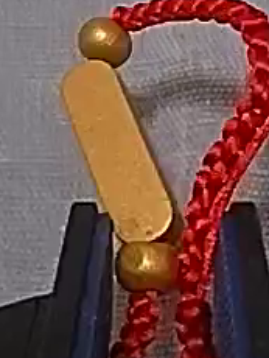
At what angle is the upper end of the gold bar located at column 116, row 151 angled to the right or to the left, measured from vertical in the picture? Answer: 20 degrees left
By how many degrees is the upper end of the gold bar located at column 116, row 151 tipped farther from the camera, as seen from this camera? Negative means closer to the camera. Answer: 35
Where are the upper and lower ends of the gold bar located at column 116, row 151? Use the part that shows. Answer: column 82, row 61 and column 150, row 242
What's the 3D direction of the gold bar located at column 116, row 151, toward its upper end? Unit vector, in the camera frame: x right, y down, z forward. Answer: [-0.30, -0.79, 0.54]
